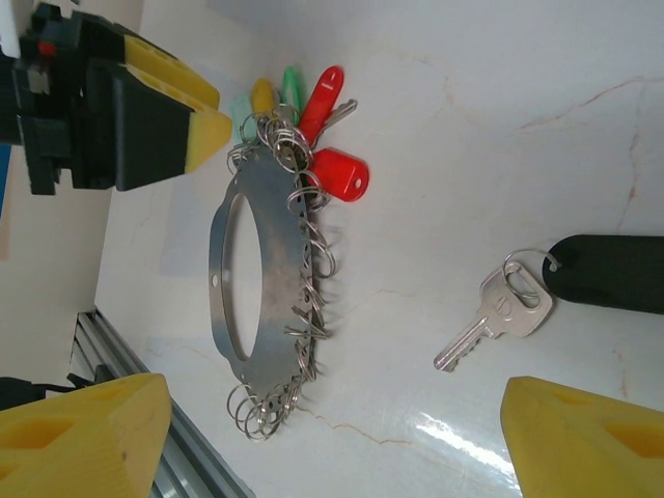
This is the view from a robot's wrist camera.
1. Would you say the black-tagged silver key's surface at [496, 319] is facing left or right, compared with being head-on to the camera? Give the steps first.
Normal (right, down, forward): (-0.77, -0.12, -0.63)
Result: Left.
